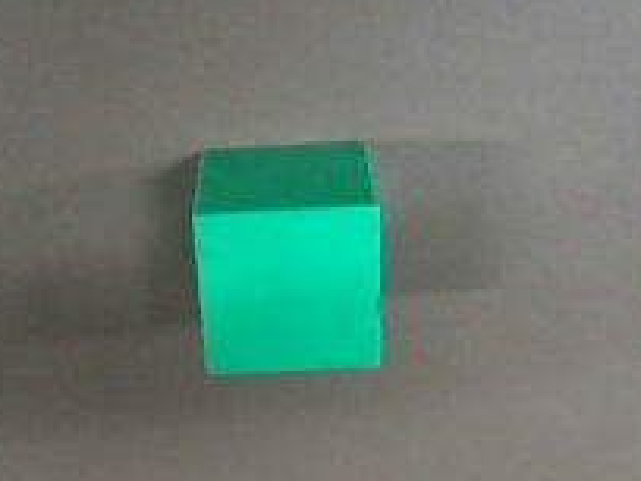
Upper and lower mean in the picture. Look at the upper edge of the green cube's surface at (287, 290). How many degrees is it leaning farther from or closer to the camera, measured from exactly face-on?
24° closer
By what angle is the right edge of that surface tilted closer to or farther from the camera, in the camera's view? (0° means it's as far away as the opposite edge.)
2° closer
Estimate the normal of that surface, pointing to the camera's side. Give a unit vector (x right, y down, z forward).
[-0.02, 0.37, -0.93]
